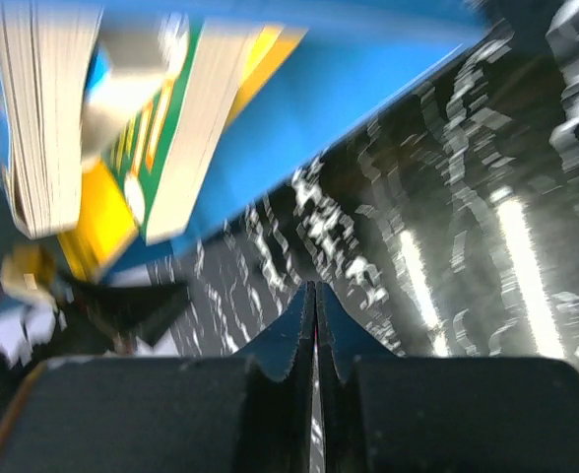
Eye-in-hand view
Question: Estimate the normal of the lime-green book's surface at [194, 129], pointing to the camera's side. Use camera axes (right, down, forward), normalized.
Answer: (0.47, 0.82, -0.33)

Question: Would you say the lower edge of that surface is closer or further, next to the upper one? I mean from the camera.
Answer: Further.

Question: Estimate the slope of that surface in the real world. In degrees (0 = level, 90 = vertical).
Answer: 85°.

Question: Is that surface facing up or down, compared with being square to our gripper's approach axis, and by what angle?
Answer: Down by 21°.

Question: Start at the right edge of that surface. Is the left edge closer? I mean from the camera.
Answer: Yes.

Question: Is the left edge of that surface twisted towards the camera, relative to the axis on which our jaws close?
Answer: Yes.

